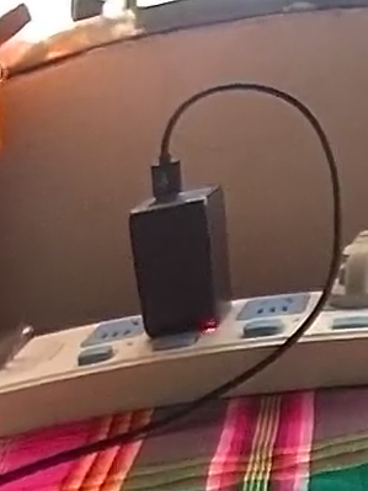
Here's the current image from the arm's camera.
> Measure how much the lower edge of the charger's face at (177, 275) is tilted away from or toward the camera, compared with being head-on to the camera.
away by 15°
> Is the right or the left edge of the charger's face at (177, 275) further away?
left
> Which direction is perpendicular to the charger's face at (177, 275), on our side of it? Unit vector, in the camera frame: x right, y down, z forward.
[-0.18, 0.21, -0.96]
